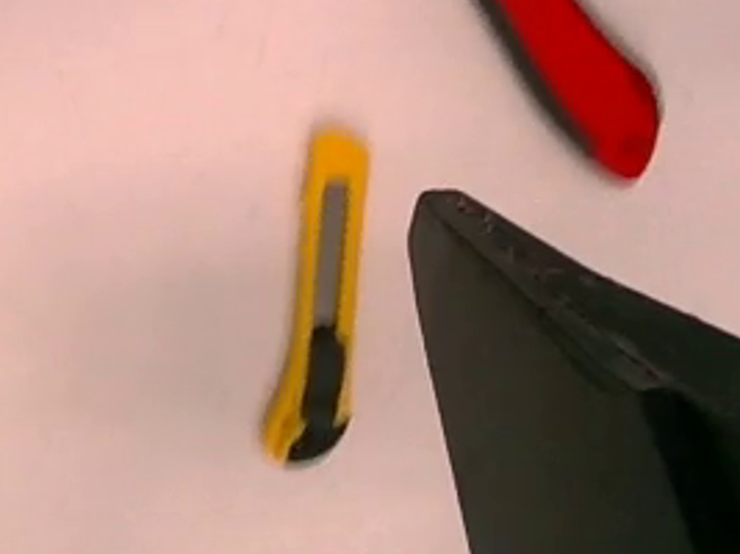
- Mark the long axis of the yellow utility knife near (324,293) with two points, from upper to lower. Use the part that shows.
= (341,126) and (307,467)
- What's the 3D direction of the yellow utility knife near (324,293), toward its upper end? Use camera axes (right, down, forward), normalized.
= (0.11, -0.96, -0.24)
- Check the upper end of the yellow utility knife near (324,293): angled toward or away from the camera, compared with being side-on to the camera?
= Toward.
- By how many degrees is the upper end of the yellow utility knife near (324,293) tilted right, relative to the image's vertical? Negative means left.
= 6
